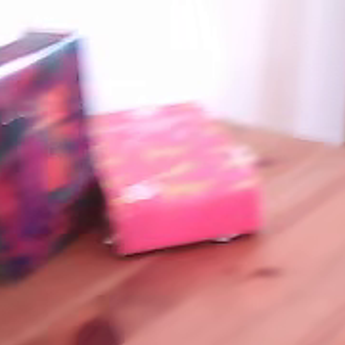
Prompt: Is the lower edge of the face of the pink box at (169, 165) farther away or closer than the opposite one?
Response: Closer.

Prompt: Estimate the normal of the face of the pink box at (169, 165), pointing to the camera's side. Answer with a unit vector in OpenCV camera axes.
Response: (-0.09, -0.92, -0.39)

